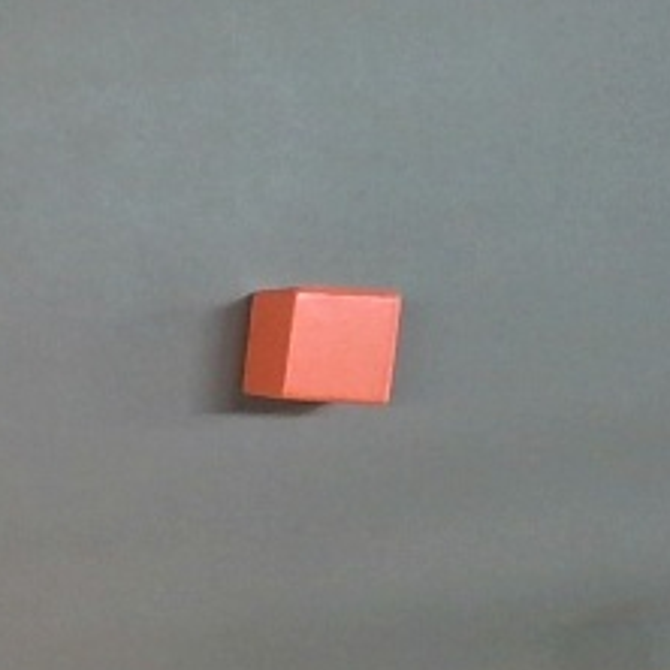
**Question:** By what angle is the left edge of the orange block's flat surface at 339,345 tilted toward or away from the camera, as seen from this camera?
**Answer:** Toward by 24 deg

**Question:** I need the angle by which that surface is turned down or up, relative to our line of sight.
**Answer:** Up by 4 deg

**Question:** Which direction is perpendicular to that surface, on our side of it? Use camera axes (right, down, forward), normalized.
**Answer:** x=0.40, y=-0.08, z=-0.91

